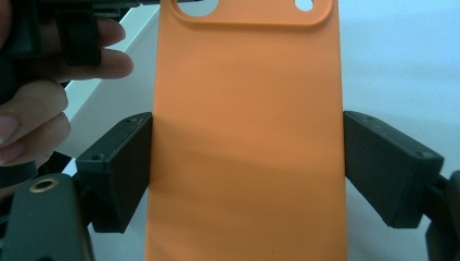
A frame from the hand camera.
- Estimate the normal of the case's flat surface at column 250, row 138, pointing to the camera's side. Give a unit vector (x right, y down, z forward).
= x=-0.02, y=-0.08, z=-1.00
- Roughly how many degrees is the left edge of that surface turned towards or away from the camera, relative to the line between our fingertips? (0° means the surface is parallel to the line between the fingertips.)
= Away from the camera by 1°
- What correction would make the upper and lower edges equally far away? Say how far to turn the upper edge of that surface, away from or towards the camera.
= Turn it towards the camera by 3°
